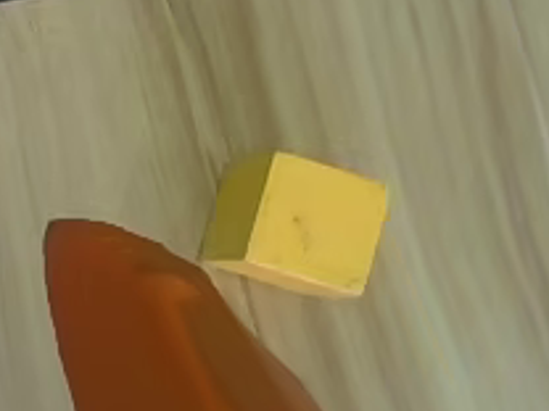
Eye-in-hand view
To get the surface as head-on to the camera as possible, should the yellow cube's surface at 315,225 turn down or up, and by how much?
turn it down by 4°
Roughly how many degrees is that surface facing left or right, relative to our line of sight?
right by 30°
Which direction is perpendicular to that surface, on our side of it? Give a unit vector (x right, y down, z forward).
[0.48, -0.08, -0.88]
